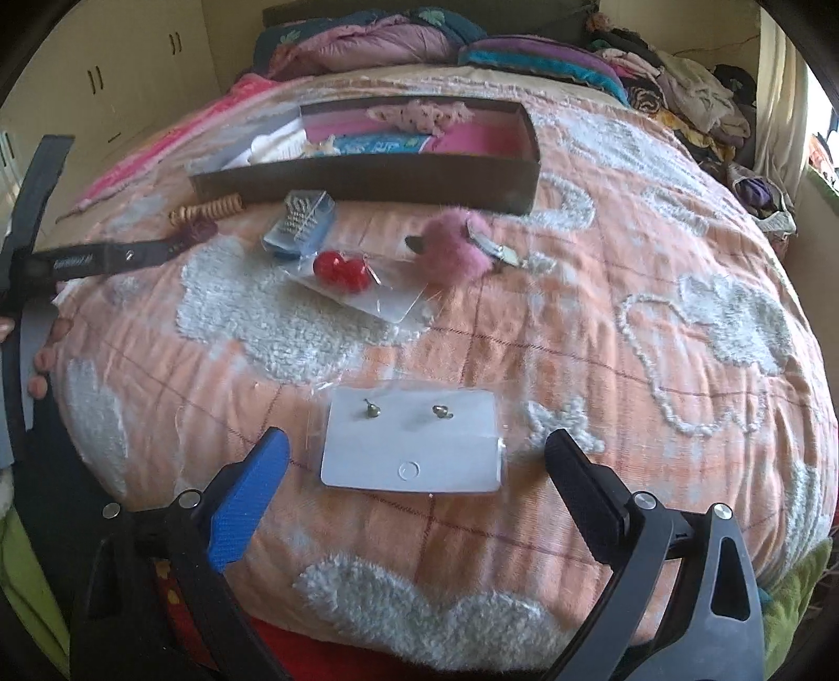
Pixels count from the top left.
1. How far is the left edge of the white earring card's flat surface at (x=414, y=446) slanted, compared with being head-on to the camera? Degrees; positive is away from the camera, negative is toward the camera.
5
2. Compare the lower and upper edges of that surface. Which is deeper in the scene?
the upper edge
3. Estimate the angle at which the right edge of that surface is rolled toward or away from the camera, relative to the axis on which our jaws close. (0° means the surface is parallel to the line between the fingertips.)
toward the camera by 5 degrees
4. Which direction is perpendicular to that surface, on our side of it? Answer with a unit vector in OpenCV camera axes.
x=-0.07, y=-0.56, z=-0.82
